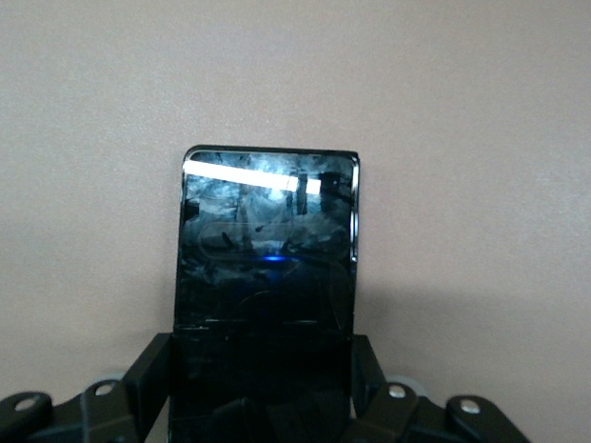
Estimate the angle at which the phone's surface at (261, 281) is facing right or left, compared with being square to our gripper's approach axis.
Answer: 0 degrees
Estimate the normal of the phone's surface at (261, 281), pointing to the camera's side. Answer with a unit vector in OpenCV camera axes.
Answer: [0.03, -0.03, -1.00]
